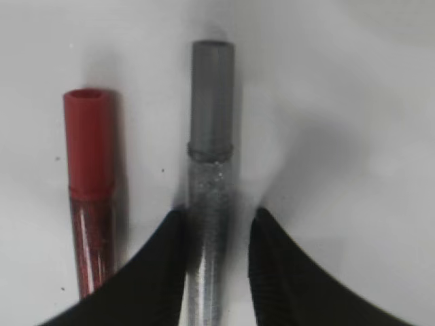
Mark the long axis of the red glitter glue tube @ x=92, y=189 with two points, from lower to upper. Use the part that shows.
x=94, y=295 and x=89, y=88
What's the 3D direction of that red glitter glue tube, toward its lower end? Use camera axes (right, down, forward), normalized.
(-0.11, 0.92, 0.39)
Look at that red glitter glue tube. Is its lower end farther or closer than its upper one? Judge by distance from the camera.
farther
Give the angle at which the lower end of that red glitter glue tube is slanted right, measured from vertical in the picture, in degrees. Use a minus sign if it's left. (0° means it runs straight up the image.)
2
